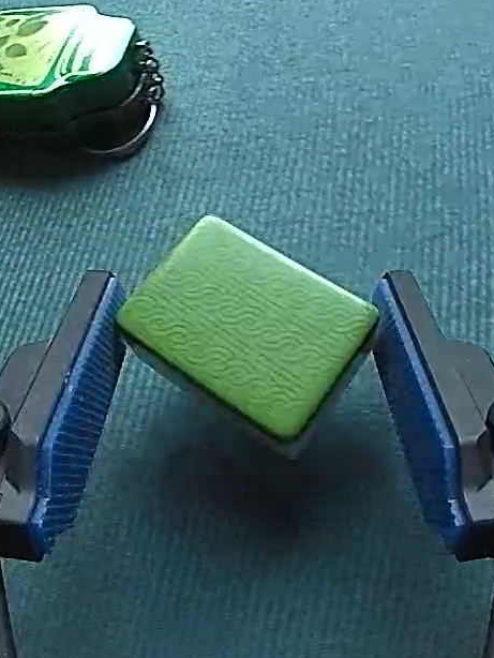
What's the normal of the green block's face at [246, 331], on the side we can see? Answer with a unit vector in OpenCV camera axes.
[-0.08, -0.33, -0.94]
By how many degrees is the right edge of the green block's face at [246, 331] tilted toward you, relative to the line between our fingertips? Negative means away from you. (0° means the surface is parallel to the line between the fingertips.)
4
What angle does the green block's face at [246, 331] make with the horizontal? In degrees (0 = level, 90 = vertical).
5°.
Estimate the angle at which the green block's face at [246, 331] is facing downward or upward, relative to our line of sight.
19° up.
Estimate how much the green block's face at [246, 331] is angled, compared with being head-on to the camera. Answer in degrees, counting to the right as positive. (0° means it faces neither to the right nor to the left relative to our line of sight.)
-5
